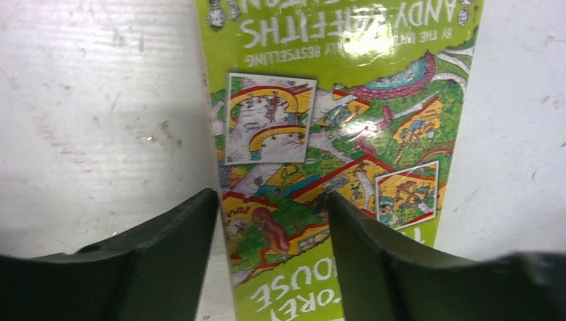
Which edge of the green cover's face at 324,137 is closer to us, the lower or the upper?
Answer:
Upper
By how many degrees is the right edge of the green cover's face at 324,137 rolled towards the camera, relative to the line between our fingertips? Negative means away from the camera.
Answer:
-16
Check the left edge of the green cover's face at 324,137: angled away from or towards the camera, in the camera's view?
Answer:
Towards
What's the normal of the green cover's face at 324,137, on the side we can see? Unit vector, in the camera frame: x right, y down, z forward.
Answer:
(0.27, 0.37, -0.89)
